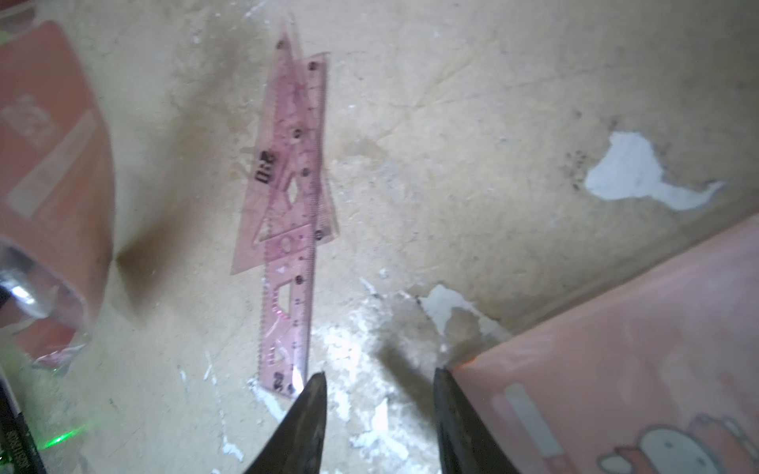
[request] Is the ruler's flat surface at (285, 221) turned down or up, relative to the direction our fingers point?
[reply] Up
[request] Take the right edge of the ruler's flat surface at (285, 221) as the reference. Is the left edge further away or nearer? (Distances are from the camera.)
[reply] Further away
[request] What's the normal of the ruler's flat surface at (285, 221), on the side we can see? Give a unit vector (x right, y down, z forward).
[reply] [-0.39, -0.04, -0.92]
